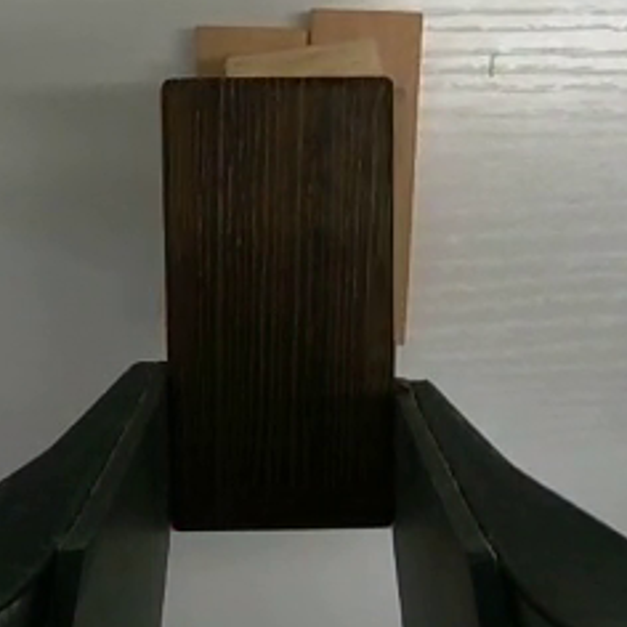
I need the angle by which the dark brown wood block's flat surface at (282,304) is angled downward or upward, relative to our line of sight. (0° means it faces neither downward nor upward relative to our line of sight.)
11° downward.
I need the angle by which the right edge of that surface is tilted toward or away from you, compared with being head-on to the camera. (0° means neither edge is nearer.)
1° away from me.
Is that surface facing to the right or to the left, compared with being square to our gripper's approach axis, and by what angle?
2° to the right.
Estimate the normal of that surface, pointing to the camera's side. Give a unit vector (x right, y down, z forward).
x=0.05, y=0.20, z=-0.98
